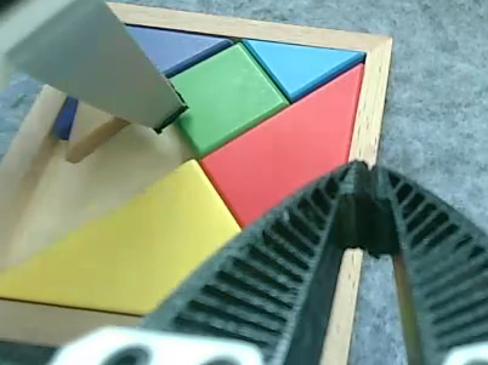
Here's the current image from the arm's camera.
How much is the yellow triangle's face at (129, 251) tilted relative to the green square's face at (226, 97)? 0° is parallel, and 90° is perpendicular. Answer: 1 degree
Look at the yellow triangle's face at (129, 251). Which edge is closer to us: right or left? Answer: the right edge
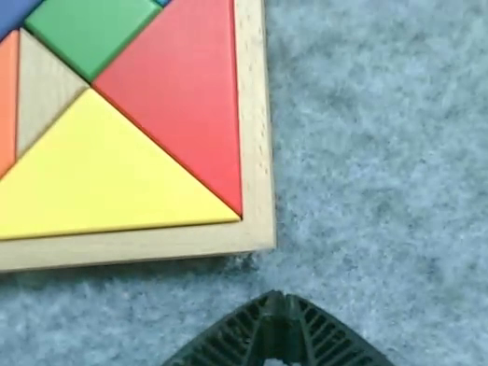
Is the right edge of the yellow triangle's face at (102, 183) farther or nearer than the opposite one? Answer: nearer
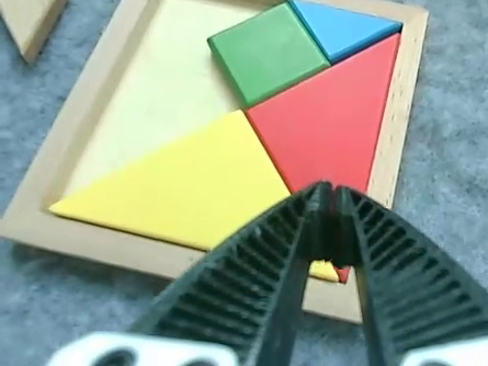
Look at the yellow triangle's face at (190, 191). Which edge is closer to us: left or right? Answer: the right edge
